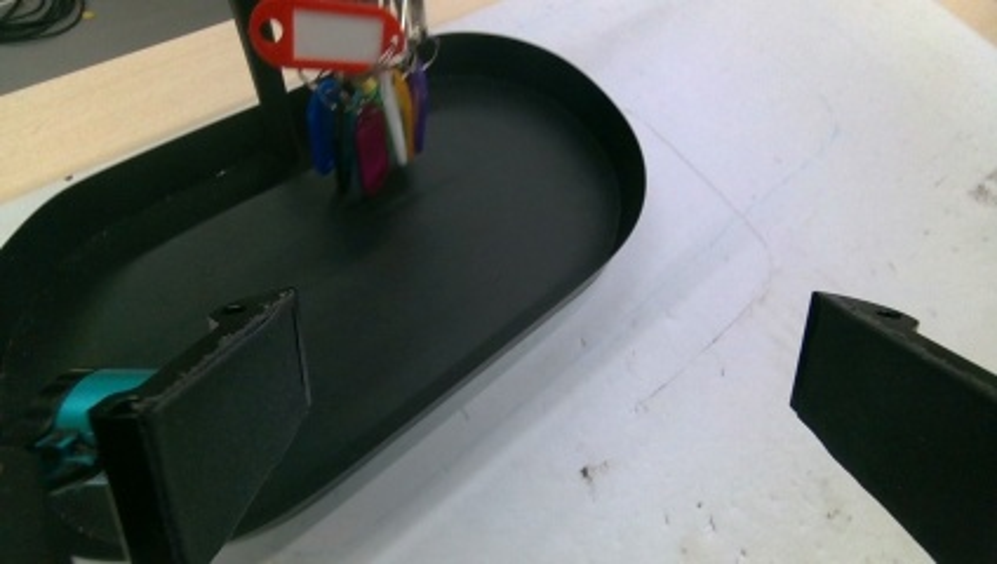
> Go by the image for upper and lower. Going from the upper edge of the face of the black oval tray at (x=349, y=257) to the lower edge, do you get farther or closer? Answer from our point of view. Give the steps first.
Normal (right, down, forward): [0.18, -0.40, -0.90]
Result: Closer.
